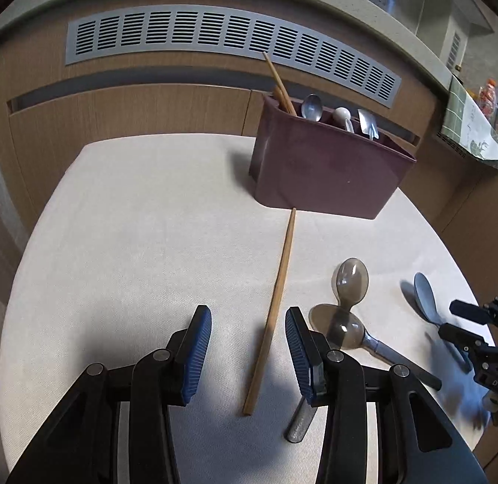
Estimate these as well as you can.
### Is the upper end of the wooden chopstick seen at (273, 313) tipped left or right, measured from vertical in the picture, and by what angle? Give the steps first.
Ends: upper (294, 208); lower (246, 415)
Result: 13° right

